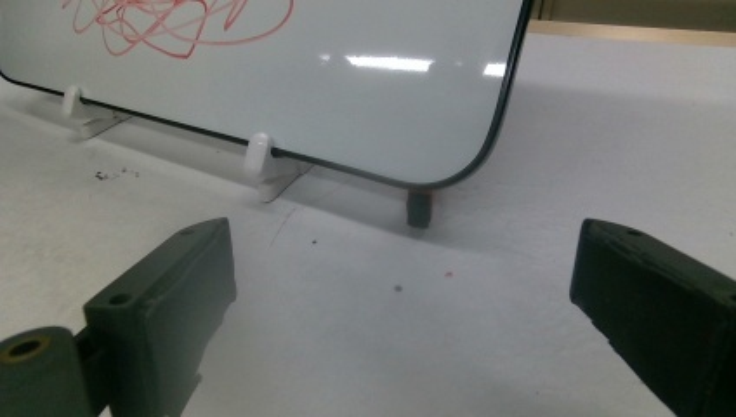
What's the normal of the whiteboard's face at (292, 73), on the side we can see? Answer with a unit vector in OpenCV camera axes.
[-0.40, 0.03, -0.91]
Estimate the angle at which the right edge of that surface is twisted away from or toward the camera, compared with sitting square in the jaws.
24 deg toward.
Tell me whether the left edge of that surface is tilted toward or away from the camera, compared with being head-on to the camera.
Away.
